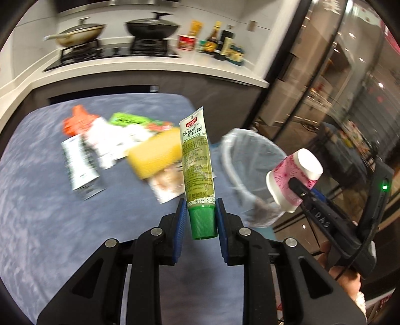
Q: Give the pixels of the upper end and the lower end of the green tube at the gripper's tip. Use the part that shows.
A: 190,108 and 206,239
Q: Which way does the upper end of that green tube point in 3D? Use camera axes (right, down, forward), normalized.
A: [-0.12, -0.89, 0.44]
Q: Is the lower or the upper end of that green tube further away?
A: the upper end
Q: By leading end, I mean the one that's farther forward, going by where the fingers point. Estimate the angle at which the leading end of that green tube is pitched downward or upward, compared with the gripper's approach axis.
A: 48 degrees upward
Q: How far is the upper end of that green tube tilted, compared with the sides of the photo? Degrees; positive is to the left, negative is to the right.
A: 7
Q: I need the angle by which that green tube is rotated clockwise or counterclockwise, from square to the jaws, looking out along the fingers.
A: 9 degrees counterclockwise
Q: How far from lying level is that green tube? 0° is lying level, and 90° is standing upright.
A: 11 degrees
